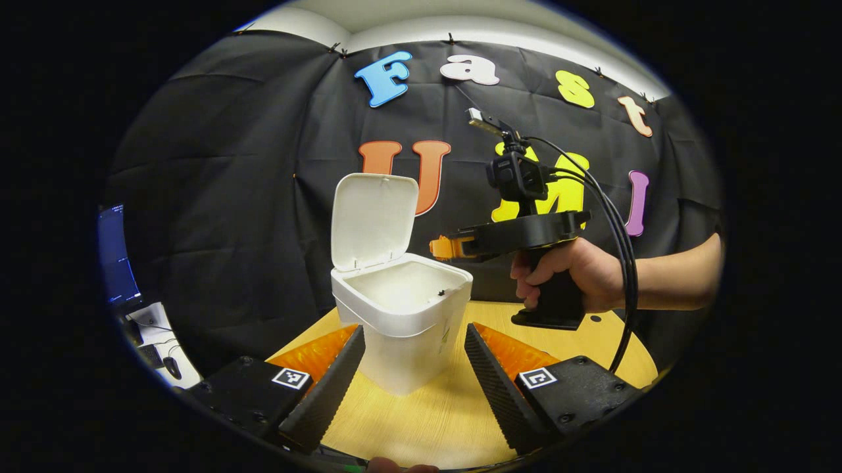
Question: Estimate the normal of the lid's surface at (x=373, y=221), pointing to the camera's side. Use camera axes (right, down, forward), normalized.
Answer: (0.76, 0.29, -0.57)

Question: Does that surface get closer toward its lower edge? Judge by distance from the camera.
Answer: no

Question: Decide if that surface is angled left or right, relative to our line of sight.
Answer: right

